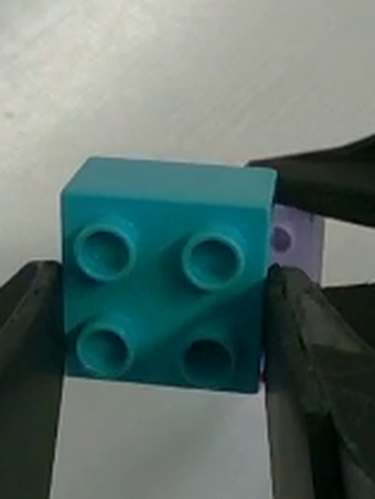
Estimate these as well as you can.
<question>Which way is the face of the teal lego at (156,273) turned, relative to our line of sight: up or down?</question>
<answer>down</answer>
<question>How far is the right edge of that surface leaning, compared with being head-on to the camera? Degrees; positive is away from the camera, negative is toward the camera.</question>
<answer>-9</answer>
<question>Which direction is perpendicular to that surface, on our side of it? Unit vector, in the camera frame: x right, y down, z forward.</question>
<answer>[-0.12, 0.29, -0.95]</answer>
